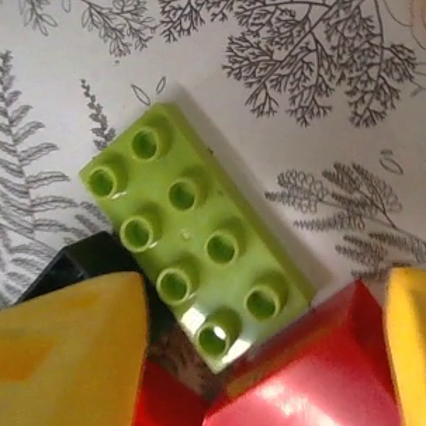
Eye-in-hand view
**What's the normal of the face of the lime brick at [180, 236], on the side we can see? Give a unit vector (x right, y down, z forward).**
(-0.34, 0.18, -0.92)

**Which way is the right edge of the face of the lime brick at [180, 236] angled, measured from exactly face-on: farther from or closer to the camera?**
closer to the camera

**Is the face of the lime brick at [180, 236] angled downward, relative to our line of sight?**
yes

